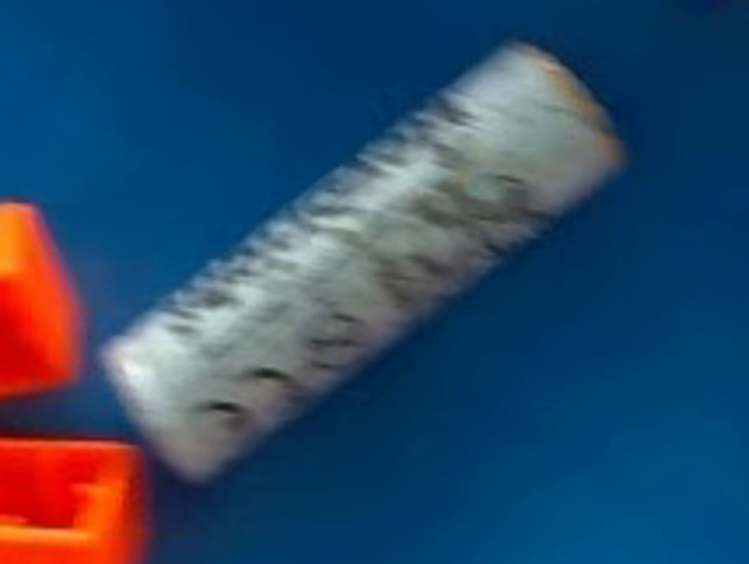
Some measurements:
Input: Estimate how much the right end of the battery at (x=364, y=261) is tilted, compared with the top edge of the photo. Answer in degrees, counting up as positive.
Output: 38
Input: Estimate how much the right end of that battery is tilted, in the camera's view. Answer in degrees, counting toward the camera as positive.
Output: 1
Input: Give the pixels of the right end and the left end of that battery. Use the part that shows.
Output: (x=584, y=88) and (x=141, y=434)
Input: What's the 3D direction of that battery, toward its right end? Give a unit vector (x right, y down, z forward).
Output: (0.79, -0.61, -0.02)
